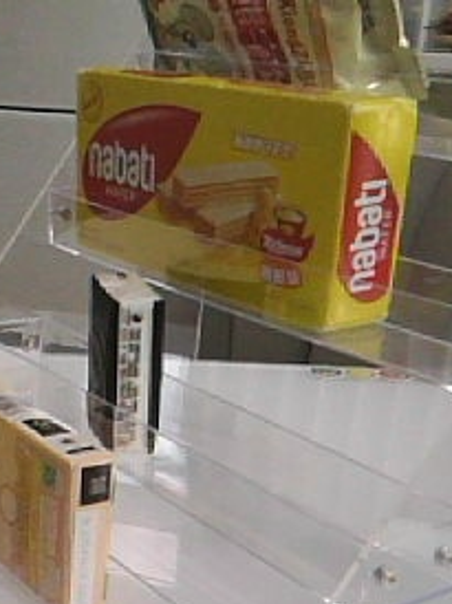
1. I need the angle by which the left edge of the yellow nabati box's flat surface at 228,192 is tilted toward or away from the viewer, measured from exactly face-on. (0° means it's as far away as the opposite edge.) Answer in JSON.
{"direction": "away", "degrees": 50}
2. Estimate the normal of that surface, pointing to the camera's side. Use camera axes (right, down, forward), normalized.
[-0.76, 0.10, -0.64]
